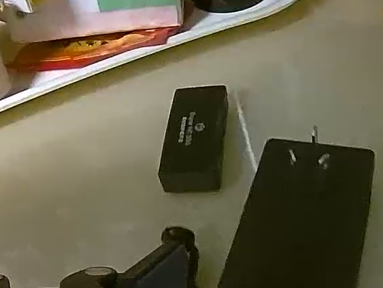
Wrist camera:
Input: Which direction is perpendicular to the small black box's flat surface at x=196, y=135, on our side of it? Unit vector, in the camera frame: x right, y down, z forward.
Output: [-0.23, -0.63, -0.74]
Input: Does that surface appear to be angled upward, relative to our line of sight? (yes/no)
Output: Yes.
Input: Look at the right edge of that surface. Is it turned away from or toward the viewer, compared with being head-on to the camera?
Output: Toward.
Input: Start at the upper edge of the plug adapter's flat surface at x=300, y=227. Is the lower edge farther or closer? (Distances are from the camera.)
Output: Closer.
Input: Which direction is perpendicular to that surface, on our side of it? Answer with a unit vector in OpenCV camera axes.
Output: [-0.25, -0.65, -0.72]
